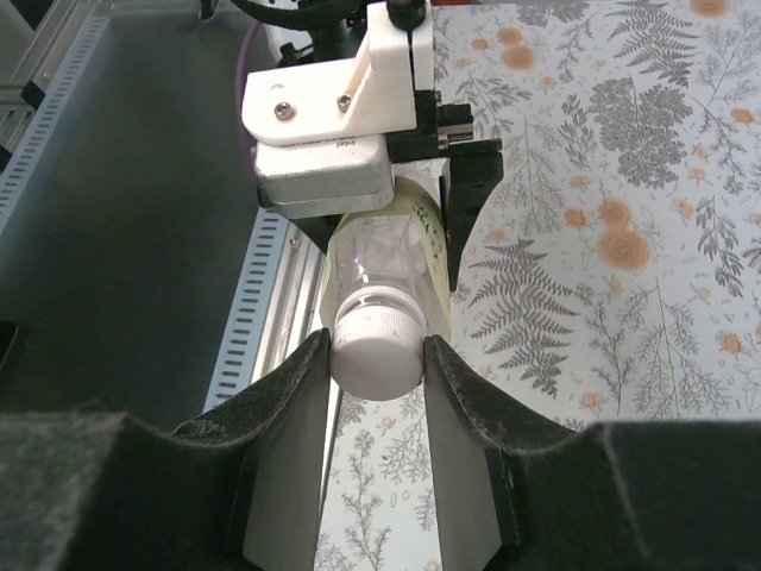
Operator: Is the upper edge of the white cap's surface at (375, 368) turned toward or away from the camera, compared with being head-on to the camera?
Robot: Toward
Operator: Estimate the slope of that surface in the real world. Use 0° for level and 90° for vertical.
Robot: 58 deg
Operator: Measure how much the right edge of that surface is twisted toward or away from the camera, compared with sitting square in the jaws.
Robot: Away by 1 deg
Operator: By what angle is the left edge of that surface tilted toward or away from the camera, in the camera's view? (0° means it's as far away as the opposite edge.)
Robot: 0 deg
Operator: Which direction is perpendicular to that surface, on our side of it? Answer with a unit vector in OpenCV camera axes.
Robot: (0.01, 0.55, -0.83)
